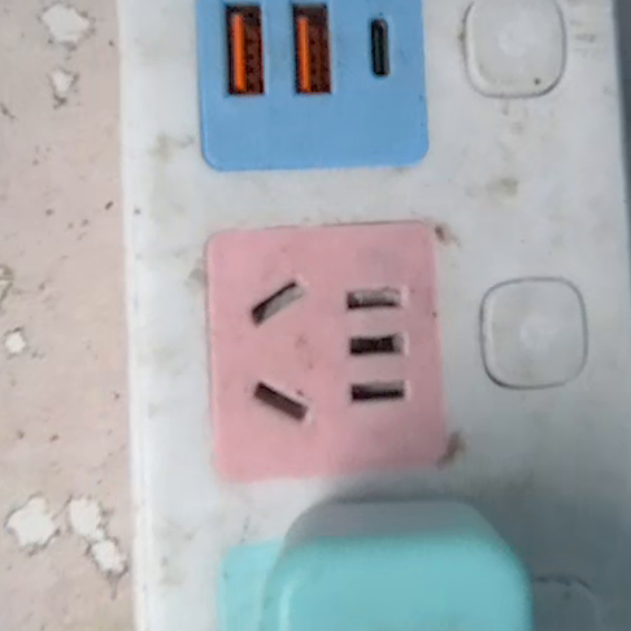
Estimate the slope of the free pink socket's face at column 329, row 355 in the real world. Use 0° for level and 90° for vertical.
1 deg
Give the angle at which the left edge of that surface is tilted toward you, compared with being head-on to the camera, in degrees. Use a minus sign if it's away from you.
4
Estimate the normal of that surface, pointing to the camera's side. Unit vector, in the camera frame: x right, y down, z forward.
(0.06, -0.02, -1.00)
